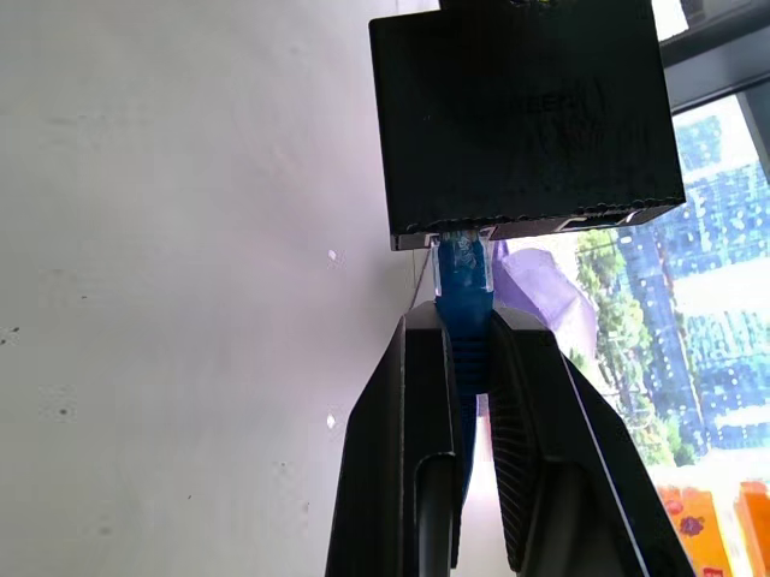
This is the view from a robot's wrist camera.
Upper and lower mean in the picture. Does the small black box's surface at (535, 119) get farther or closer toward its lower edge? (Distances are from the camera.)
Closer.

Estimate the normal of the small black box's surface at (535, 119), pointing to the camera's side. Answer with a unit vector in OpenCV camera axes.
(-0.11, -0.09, -0.99)

